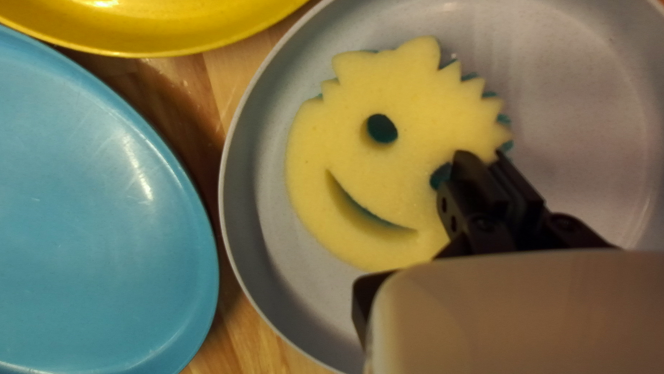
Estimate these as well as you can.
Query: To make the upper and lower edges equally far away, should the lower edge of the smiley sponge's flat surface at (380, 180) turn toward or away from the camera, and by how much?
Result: turn it toward the camera by 15 deg
